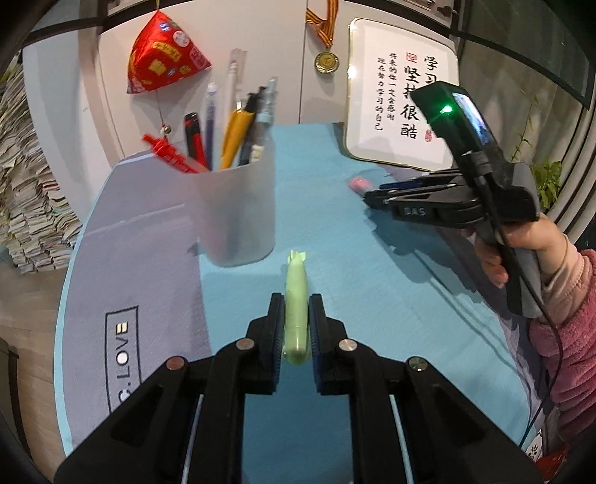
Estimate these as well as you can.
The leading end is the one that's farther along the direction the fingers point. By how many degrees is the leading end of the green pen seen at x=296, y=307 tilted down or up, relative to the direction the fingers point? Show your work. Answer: Ends: upper x=296, y=250; lower x=297, y=363
Axis, lower to upper (right, down, forward): [-0.02, -0.68, 0.73]
Fingers: [-0.01, -0.26, 0.97]
Result: 28° up
